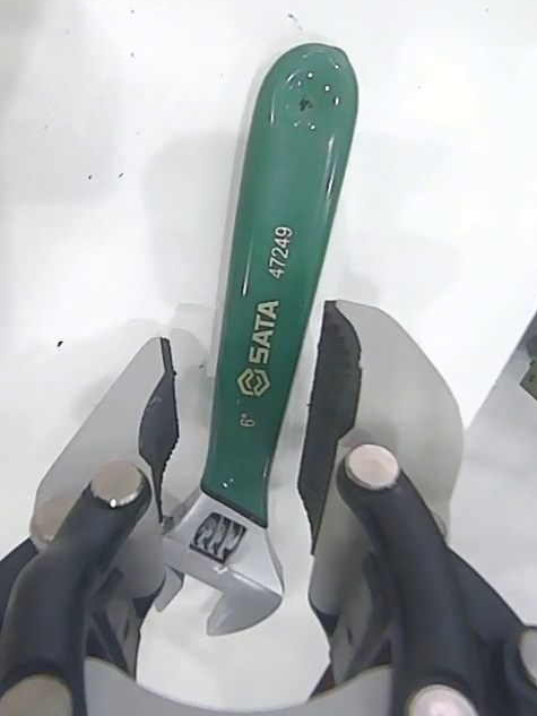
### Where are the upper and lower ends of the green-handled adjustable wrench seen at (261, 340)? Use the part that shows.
(317, 44) and (203, 632)

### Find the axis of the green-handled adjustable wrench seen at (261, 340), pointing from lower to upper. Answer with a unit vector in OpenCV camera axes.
(0.18, -0.90, -0.38)

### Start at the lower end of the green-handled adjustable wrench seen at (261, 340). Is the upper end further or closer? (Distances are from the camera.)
closer

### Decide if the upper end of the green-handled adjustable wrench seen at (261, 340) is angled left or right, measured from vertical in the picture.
right

